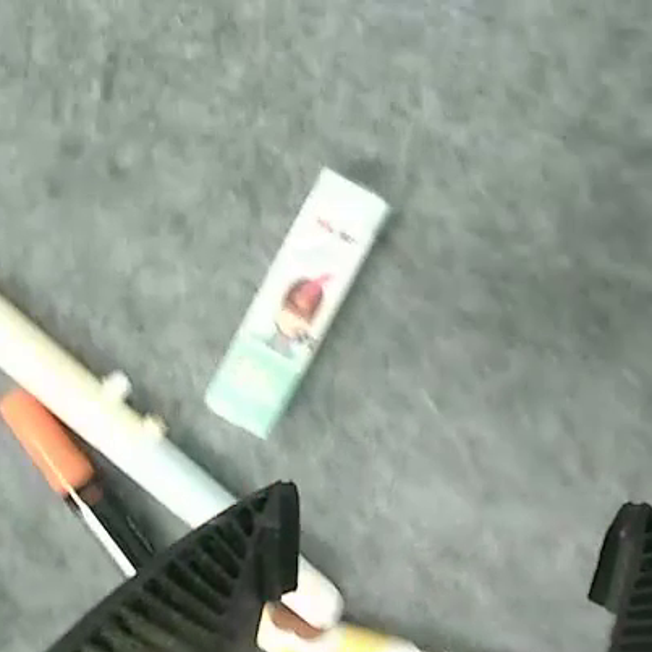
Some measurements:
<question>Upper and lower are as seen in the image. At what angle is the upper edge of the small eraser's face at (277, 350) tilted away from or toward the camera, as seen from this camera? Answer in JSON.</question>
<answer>{"direction": "toward", "degrees": 7}</answer>
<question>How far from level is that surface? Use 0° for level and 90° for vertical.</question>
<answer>5°.</answer>
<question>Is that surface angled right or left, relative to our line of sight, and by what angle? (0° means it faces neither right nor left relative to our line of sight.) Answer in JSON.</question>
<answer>{"direction": "left", "degrees": 4}</answer>
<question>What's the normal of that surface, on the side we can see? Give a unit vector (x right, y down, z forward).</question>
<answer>(-0.01, 0.10, -1.00)</answer>
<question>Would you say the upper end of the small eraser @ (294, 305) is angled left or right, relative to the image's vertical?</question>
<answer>Right.</answer>
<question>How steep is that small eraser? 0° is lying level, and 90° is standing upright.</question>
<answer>0°.</answer>
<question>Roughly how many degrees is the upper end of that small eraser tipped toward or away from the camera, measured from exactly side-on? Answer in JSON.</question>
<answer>{"direction": "toward", "degrees": 2}</answer>
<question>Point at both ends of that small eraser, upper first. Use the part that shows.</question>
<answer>(353, 182) and (235, 424)</answer>
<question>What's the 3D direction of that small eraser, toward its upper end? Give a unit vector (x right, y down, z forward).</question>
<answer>(0.45, -0.89, -0.03)</answer>
